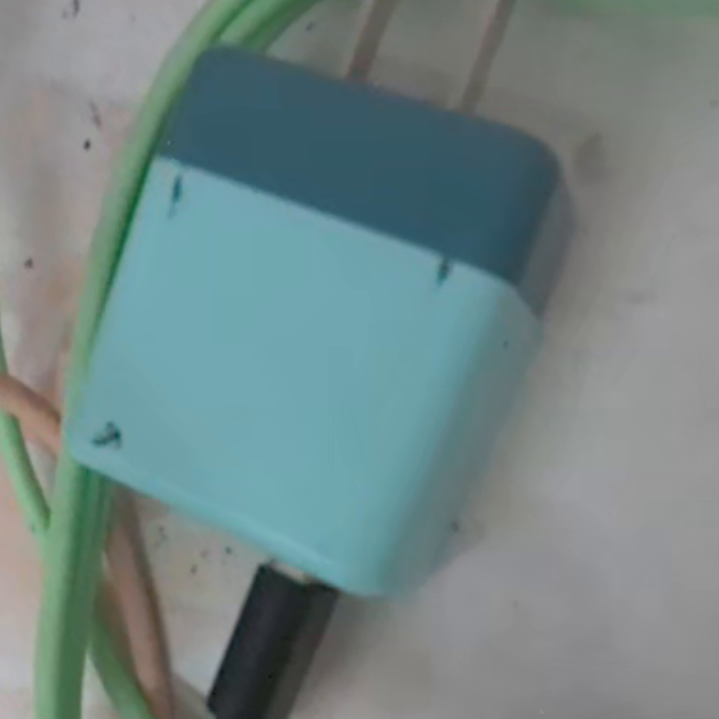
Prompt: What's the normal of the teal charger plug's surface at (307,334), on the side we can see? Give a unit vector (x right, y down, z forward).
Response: [-0.26, -0.13, -0.96]

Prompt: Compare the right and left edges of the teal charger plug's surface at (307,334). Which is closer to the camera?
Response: Right.

